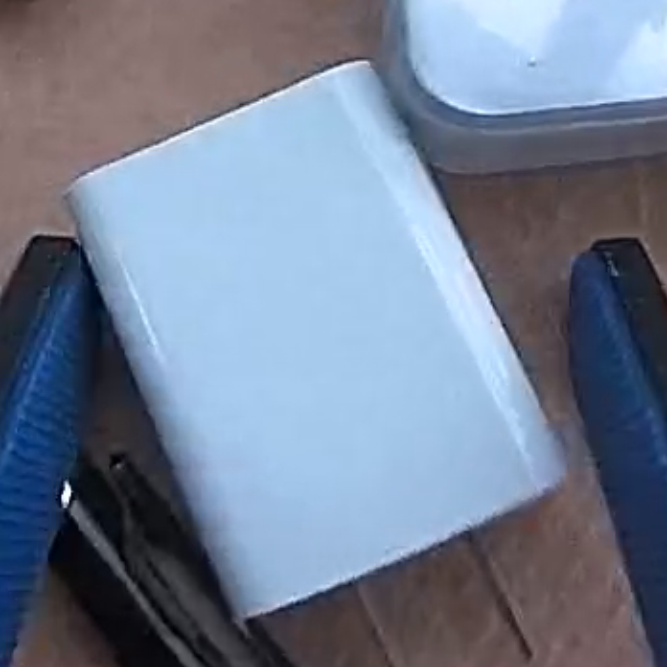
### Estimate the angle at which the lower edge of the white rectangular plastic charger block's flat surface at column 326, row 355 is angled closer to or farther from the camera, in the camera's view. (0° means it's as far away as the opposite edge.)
Closer to the camera by 8°

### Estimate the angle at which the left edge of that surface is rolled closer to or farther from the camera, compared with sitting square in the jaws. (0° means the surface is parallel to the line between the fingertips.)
Farther from the camera by 1°

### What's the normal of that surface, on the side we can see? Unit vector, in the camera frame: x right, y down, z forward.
x=-0.01, y=-0.15, z=-0.99

